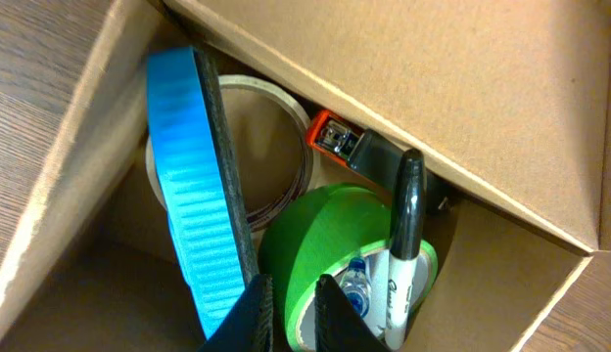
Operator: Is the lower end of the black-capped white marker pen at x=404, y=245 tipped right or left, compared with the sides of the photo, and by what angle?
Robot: 6 degrees left.
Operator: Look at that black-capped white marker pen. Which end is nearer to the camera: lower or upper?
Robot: Upper.
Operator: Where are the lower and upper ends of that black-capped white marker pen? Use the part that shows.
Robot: x=393, y=349 and x=414, y=149
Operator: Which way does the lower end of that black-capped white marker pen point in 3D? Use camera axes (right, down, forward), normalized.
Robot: (0.08, 0.85, 0.52)
